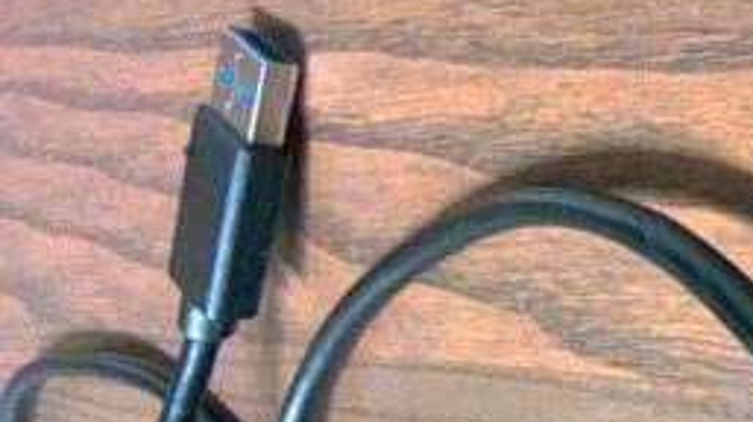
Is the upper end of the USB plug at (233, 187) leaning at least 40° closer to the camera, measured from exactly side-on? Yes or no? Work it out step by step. Ends: upper (254, 33); lower (212, 339)
Axis, lower to upper (right, down, forward): [0.19, -0.88, -0.43]
Result: No
